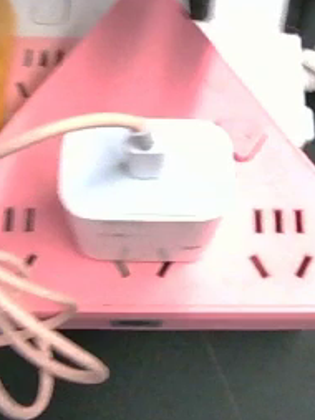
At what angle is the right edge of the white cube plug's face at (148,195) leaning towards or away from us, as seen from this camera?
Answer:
0°.
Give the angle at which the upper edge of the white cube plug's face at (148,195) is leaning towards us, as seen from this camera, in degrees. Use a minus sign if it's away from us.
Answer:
-19
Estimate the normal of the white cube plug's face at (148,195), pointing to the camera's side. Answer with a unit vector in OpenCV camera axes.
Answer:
x=0.01, y=-0.30, z=-0.95
